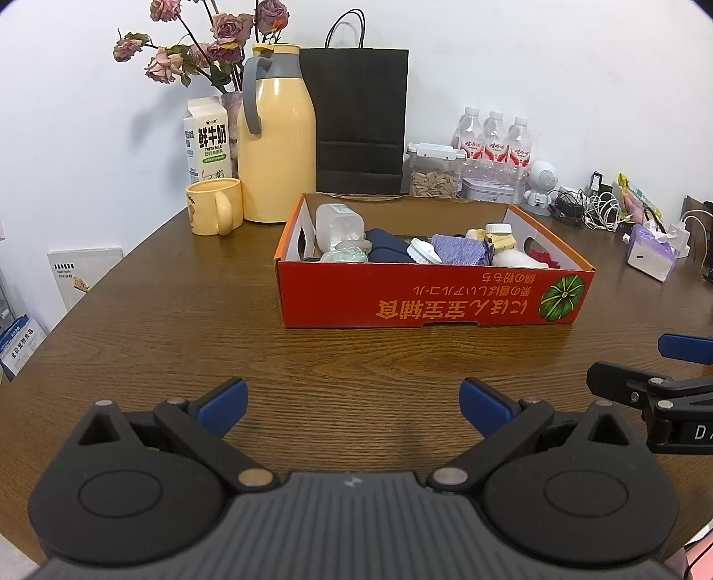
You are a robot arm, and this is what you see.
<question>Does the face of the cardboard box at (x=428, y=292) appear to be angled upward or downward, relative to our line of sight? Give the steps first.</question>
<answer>Normal (right, down, forward): x=0.05, y=0.56, z=-0.83
Result: down</answer>
